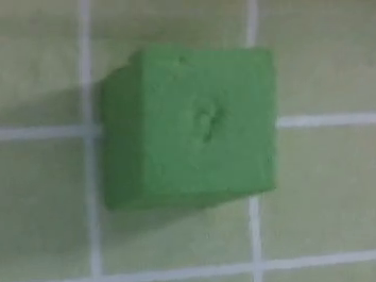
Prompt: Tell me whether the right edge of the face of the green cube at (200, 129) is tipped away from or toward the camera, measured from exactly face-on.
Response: away

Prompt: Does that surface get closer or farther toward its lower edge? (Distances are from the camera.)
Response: closer

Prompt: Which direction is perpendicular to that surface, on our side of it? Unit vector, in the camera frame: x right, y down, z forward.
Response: [0.37, -0.19, -0.91]

